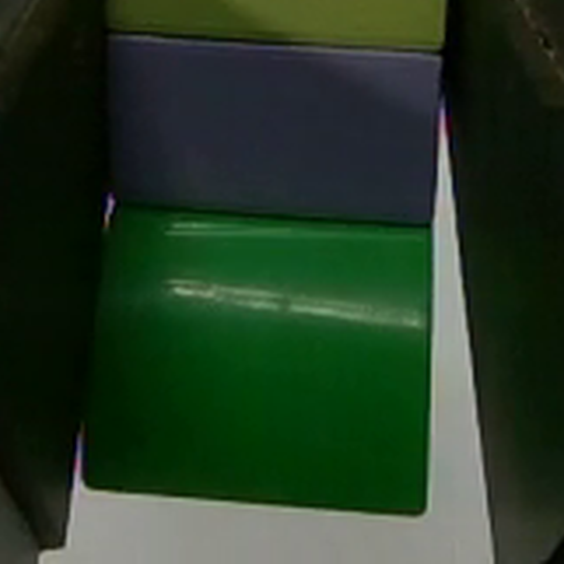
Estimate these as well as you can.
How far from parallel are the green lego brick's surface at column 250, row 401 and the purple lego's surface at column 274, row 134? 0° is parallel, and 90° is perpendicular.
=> 16°
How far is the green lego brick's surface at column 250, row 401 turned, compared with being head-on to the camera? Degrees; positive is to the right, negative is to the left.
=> -6
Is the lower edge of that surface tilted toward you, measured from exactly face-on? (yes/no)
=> no
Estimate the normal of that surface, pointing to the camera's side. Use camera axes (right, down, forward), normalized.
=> [-0.07, 0.34, -0.94]
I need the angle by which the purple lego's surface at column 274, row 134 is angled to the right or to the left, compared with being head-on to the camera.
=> left by 3°
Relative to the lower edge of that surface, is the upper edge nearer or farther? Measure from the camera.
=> nearer
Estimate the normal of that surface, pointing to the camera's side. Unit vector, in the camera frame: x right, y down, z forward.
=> [-0.04, 0.59, -0.81]
